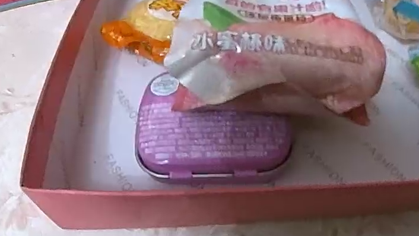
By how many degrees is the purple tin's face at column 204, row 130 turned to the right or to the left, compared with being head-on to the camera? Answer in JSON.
{"direction": "left", "degrees": 7}
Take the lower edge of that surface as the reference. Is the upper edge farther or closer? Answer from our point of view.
Farther
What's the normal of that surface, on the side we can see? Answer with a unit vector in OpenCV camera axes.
x=-0.09, y=-0.56, z=-0.82
